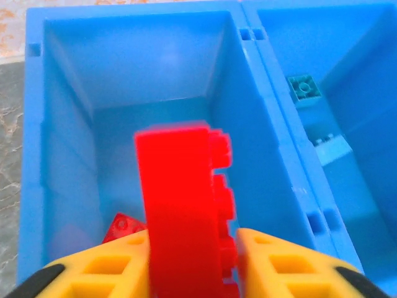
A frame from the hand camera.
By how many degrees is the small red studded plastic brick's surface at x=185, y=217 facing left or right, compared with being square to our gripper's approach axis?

right by 4°

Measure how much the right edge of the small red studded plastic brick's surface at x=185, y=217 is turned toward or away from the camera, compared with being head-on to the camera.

away from the camera by 1°

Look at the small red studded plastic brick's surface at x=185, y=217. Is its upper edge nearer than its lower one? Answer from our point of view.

yes

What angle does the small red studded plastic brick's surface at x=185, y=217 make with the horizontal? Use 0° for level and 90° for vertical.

31°

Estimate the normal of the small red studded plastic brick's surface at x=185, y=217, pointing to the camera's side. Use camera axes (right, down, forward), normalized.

x=0.06, y=0.16, z=-0.99

